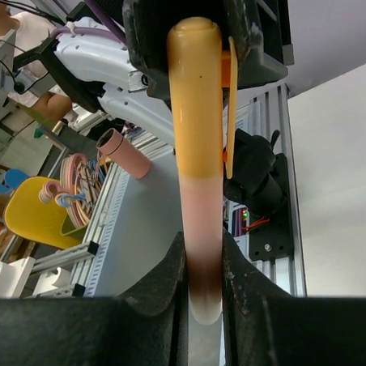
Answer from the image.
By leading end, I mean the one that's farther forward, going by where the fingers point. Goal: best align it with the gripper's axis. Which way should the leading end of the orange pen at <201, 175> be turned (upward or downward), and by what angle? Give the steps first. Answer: Ends: upper <194, 18>; lower <207, 323>
Axis, lower to upper (right, down, forward): (-0.07, -0.85, -0.53)
Fingers: (0.05, -0.74, 0.68)
Result: turn it 75 deg down
